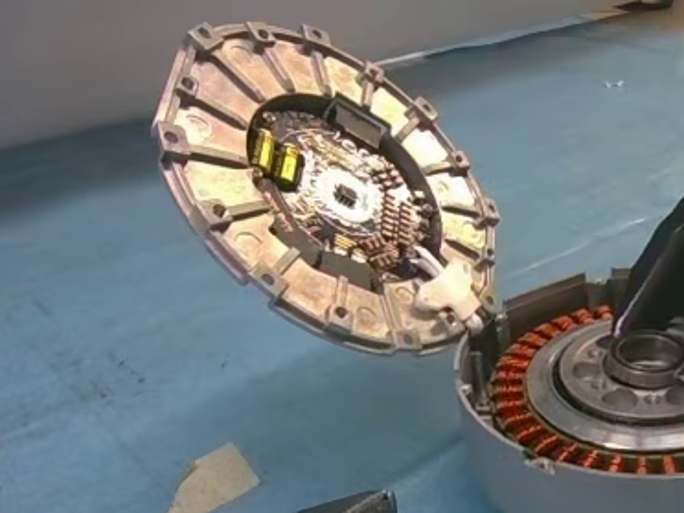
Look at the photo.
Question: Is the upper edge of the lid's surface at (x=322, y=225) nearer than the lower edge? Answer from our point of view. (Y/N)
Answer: N

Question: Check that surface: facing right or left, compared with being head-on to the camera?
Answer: right

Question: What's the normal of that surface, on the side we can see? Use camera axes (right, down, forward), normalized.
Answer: x=0.47, y=-0.52, z=-0.71

